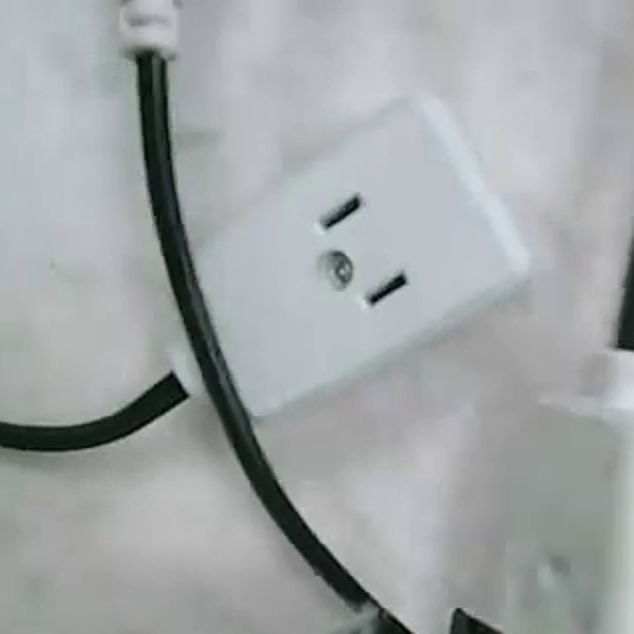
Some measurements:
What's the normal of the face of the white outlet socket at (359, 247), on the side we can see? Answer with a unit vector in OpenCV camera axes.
[-0.43, 0.08, -0.90]
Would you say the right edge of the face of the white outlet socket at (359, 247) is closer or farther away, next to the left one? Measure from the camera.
Closer
